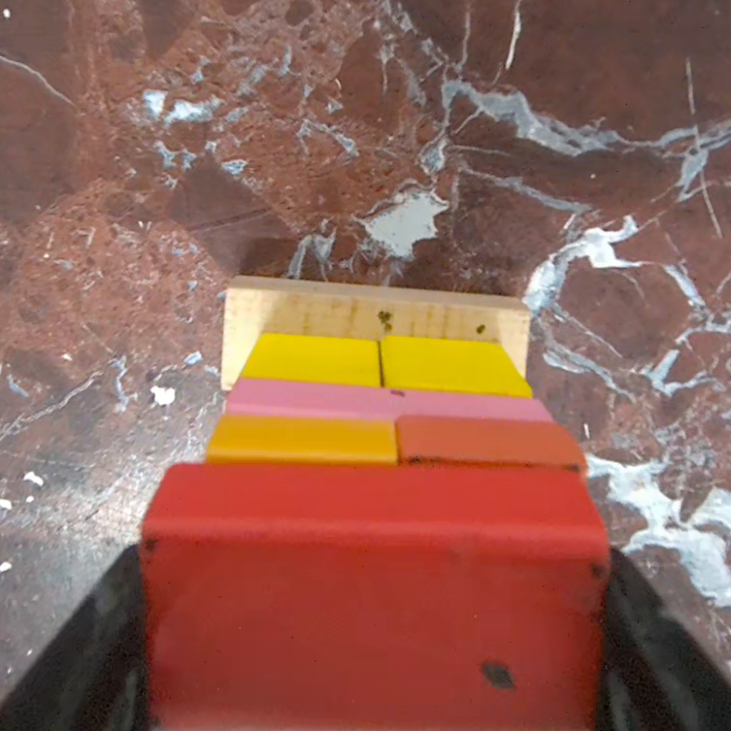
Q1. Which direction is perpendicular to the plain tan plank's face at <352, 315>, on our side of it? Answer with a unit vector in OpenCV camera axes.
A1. x=0.00, y=0.28, z=-0.96

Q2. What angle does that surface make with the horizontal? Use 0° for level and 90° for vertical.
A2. 3°

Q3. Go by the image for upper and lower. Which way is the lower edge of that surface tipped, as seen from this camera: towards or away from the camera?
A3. Away from the camera

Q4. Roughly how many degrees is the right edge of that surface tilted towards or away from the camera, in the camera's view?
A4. Towards the camera by 1°

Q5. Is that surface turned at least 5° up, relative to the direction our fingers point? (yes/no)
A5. Yes

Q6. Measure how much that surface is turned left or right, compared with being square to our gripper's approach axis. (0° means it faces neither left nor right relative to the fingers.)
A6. Left by 1°

